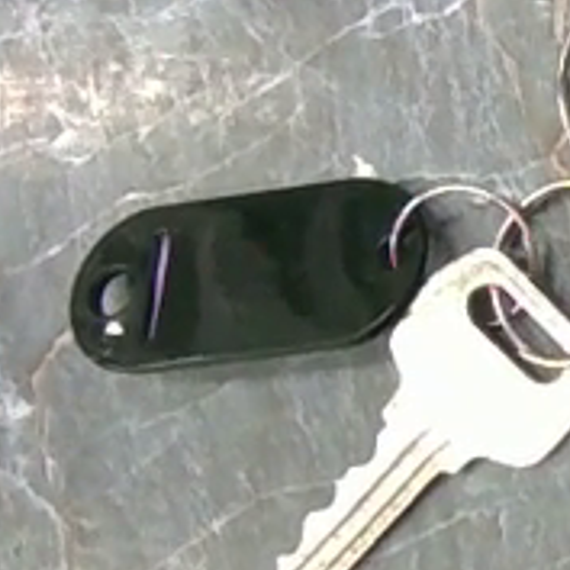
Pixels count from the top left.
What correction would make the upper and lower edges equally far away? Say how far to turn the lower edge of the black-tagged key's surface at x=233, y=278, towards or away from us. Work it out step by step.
Normal (right, down, forward): (-0.62, -0.12, -0.78)
Result: Turn it 9 degrees away from us
